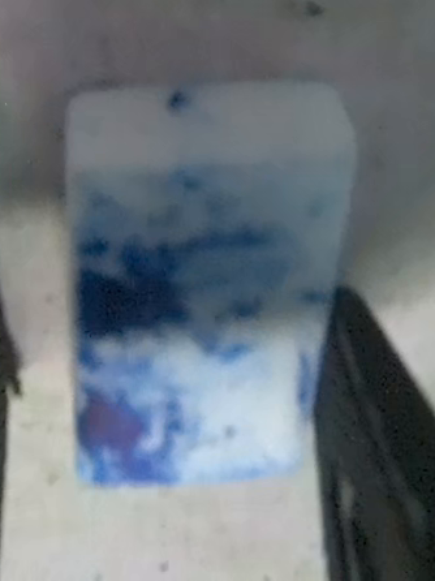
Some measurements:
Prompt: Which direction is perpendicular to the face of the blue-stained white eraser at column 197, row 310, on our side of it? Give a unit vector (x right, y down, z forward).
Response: [0.13, 0.76, -0.64]

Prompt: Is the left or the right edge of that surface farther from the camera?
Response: The right edge.

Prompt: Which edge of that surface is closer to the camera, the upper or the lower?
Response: The upper edge.

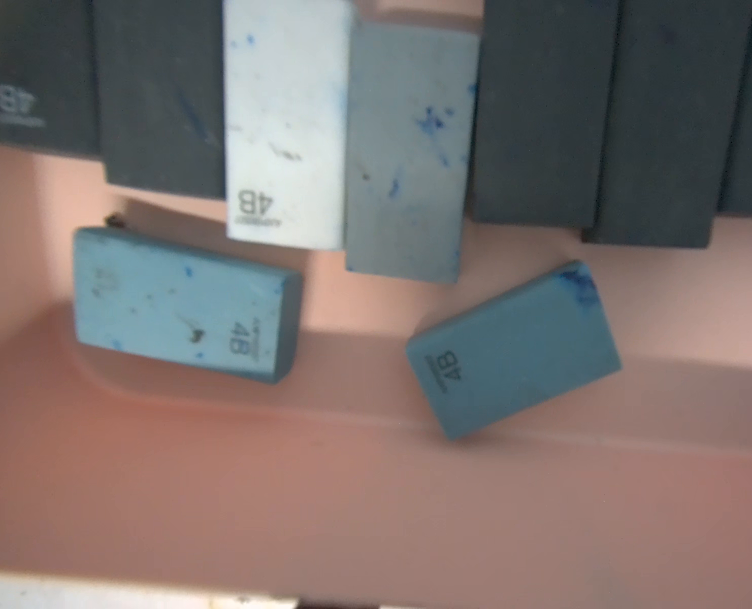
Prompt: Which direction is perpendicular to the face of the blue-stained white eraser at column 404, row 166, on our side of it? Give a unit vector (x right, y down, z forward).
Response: [-0.24, 0.21, -0.95]

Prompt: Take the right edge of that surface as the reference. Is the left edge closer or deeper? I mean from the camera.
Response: Deeper.

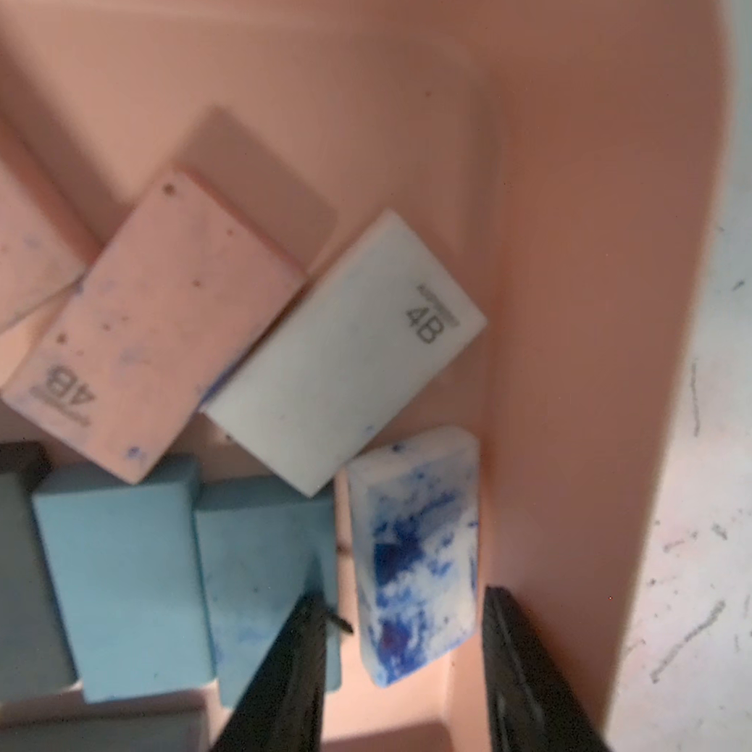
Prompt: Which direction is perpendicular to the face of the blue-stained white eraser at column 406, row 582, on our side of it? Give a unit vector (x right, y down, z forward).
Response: [0.30, 0.26, -0.92]

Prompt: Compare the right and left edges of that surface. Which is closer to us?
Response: The left edge.

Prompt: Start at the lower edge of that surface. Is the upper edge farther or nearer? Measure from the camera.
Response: Nearer.

